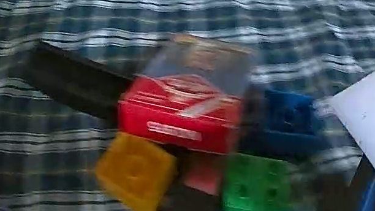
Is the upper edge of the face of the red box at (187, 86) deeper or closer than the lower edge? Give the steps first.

Normal (right, down, forward): x=-0.02, y=-0.79, z=-0.62
Result: Deeper.

